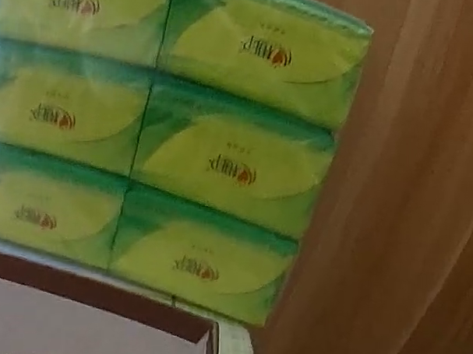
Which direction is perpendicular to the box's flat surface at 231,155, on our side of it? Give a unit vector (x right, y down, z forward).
x=-0.04, y=0.25, z=-0.97

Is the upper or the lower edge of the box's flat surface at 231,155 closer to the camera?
The upper edge

